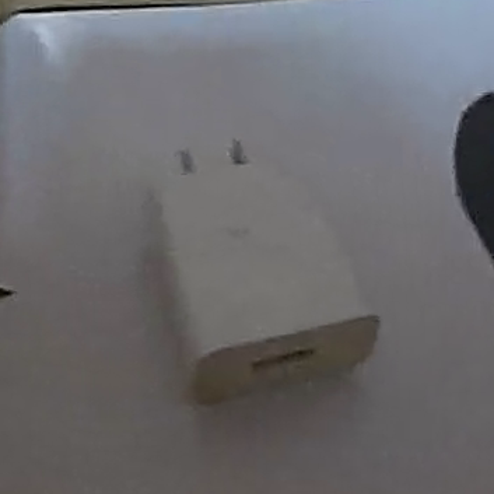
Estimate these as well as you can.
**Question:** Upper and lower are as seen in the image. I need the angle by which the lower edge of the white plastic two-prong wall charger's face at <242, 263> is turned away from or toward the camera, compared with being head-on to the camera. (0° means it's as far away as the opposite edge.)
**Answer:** 37° toward

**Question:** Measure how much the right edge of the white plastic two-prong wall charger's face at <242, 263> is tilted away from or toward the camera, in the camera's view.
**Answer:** 2° away

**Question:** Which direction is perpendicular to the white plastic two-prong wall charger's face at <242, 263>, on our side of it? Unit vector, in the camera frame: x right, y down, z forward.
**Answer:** [0.03, -0.62, -0.79]

